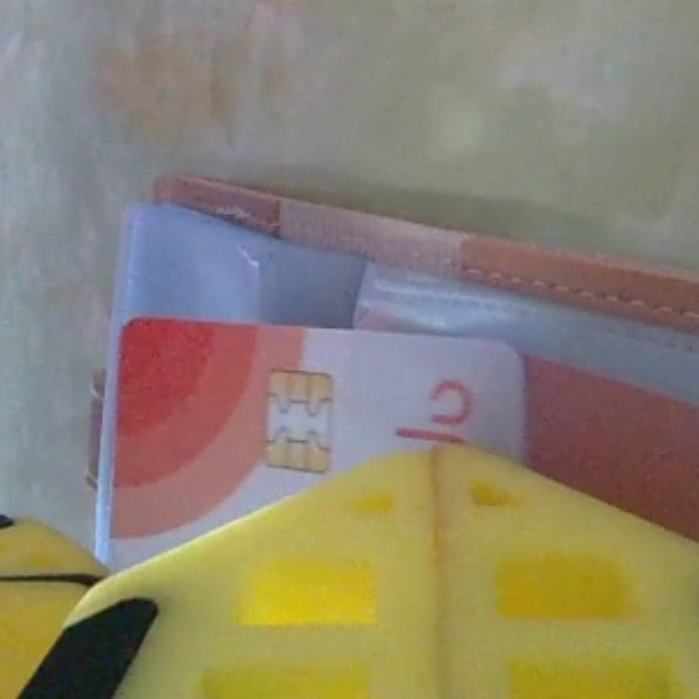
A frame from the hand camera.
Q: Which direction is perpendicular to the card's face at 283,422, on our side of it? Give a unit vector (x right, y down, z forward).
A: [-0.43, 0.13, -0.89]
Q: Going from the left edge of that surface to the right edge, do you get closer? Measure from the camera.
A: yes
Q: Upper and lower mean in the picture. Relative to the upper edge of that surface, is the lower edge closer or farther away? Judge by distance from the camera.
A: farther away
